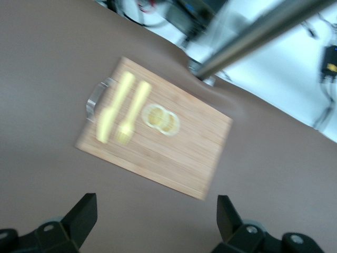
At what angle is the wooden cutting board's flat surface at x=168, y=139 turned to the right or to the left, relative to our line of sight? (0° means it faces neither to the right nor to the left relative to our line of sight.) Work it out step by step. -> Normal (right, down, forward): x=0.36, y=-0.09, z=-0.93
Result: To the right by 21 deg
